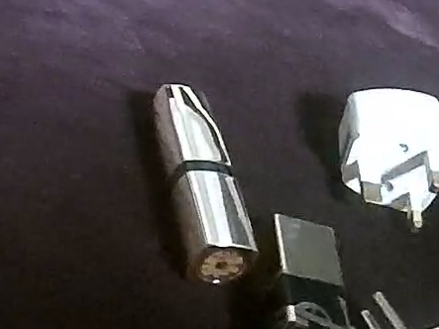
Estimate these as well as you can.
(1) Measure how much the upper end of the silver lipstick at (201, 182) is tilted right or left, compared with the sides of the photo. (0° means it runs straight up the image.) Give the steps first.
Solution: Ends: upper (169, 83); lower (230, 282)
Result: left by 17 degrees
